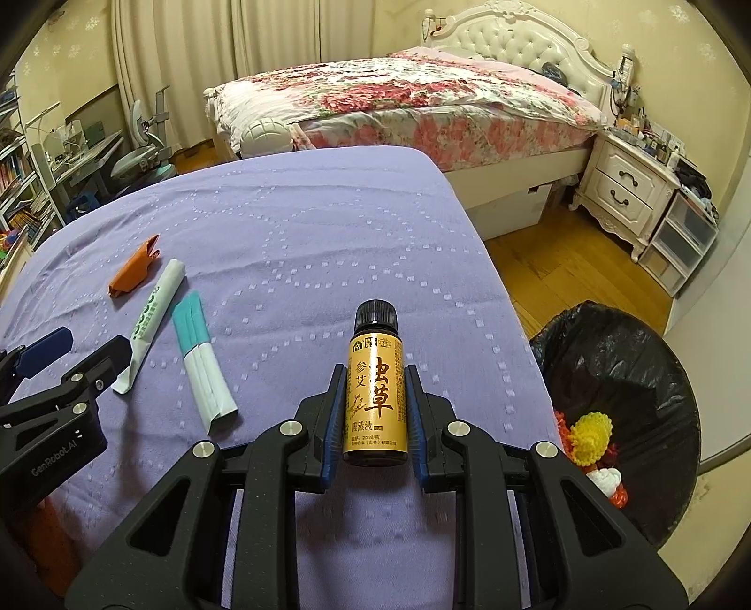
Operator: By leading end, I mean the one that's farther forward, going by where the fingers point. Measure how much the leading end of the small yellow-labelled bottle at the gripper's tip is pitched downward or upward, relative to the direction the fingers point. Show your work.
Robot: Ends: upper (375,300); lower (376,466)
Axis, lower to upper (right, down, forward): [0.00, -0.73, 0.68]
Fingers: [0.00, -0.26, 0.96]
Result: 32 deg up
